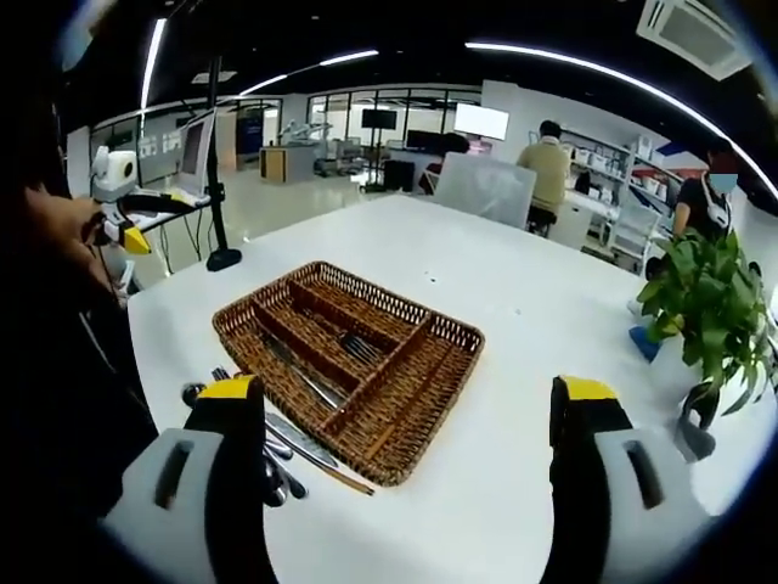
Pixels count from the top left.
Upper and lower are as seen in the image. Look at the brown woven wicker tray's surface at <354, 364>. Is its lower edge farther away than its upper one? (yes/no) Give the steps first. Normal (right, down, forward): x=0.07, y=-0.81, z=-0.59
Result: No.
